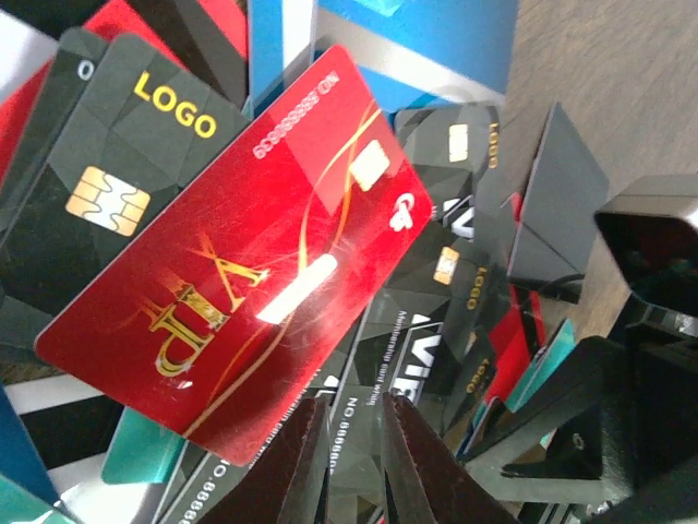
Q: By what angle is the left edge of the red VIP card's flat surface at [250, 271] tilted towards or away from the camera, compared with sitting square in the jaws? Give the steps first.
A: Normal (right, down, forward): x=0.63, y=0.21, z=-0.75
Line between the fingertips: x=1.00, y=-0.01, z=-0.02
Result: 40 degrees towards the camera
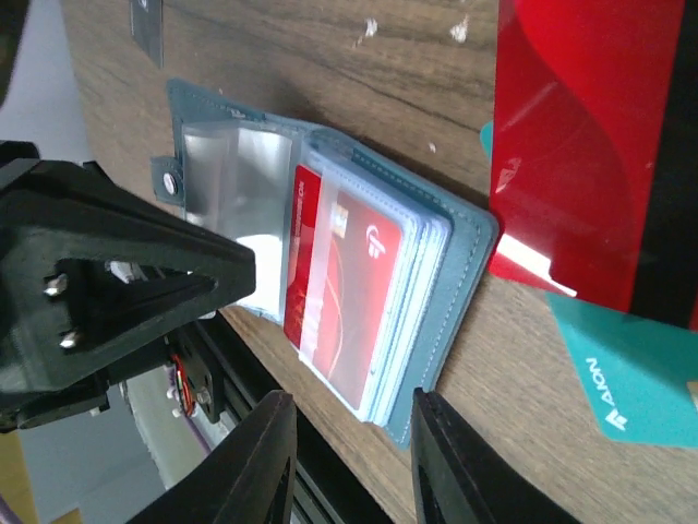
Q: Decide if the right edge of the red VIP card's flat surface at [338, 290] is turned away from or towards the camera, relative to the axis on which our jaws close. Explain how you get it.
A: Normal (right, down, forward): x=-0.75, y=0.27, z=-0.60
Line between the fingertips: x=1.00, y=0.00, z=-0.01
Result: Towards the camera
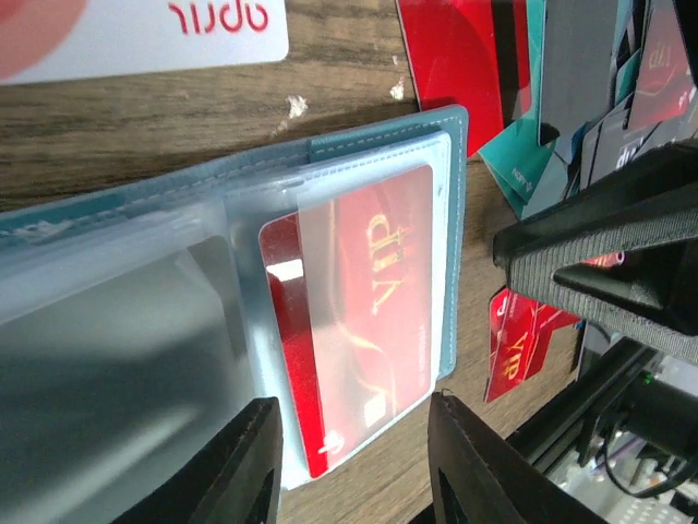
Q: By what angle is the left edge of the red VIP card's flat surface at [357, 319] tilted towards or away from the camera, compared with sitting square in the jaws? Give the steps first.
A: Normal (right, down, forward): x=0.64, y=0.32, z=-0.70
Line between the fingertips: x=1.00, y=-0.01, z=-0.02
Result: 41 degrees towards the camera
